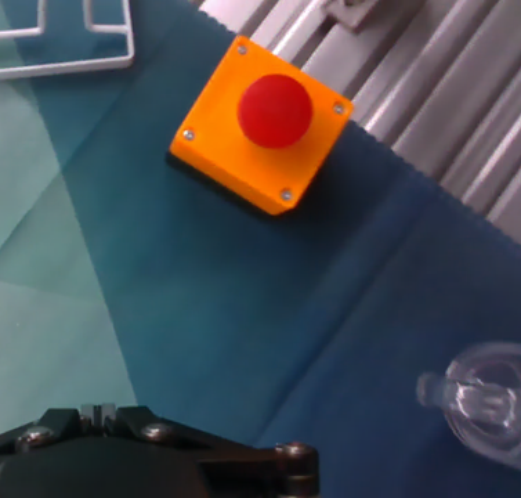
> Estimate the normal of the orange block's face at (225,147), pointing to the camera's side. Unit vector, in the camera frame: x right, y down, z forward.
(0.23, -0.06, -0.97)
